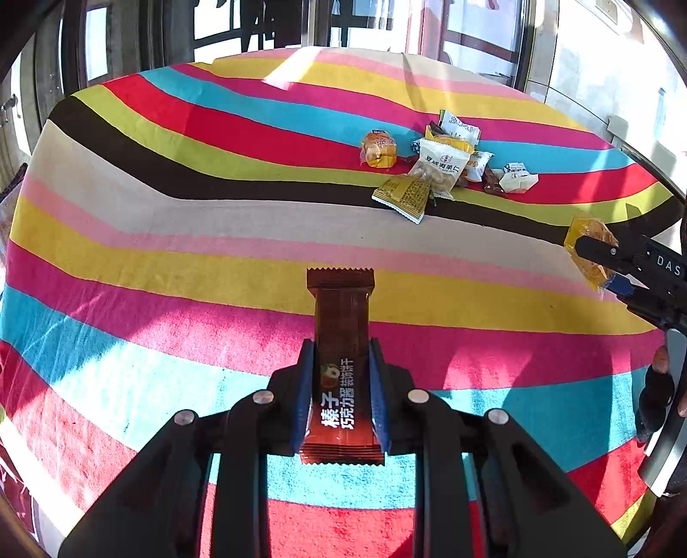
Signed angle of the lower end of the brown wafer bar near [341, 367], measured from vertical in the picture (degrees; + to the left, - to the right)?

1

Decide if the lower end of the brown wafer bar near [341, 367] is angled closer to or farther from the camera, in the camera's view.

closer

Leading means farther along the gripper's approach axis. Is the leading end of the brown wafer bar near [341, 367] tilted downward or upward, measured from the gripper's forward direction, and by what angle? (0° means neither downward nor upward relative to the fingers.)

40 deg up

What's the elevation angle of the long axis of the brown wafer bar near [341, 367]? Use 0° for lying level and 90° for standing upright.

7 deg

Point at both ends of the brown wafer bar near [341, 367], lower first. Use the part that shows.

[339, 466] and [343, 268]

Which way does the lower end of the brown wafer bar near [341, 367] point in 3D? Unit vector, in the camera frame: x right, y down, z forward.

x=-0.01, y=0.81, z=-0.59

